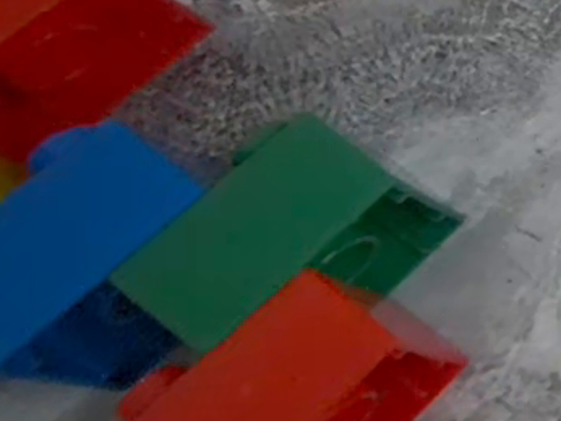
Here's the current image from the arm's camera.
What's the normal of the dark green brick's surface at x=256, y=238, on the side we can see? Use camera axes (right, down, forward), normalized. (-0.40, -0.24, -0.88)
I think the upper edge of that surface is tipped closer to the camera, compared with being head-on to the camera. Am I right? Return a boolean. False
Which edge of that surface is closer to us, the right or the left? Right.
